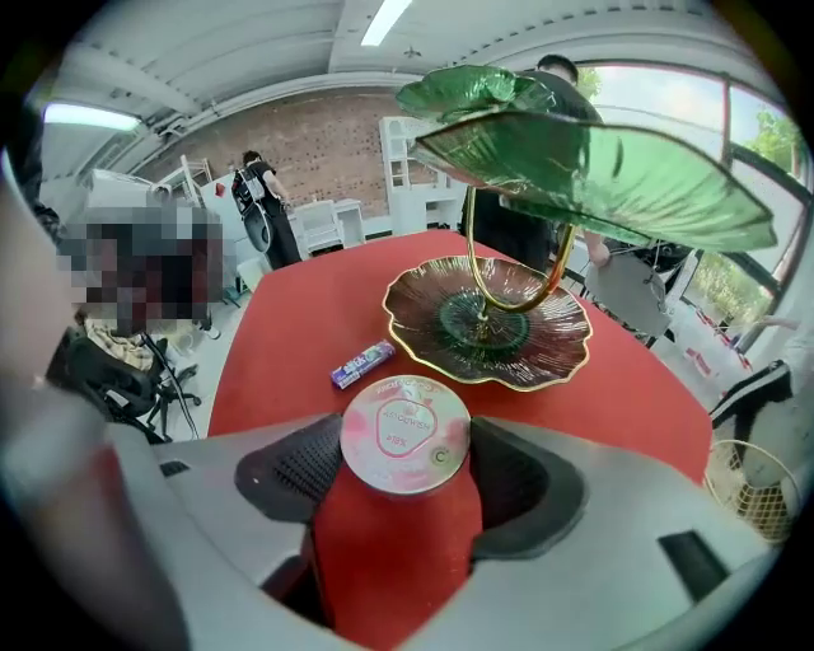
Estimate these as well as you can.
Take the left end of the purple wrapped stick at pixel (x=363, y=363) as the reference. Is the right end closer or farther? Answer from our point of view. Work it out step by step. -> Ends: right (x=392, y=344); left (x=333, y=384)
Axis, left to right (right, down, forward): [0.75, -0.49, 0.45]
Result: farther
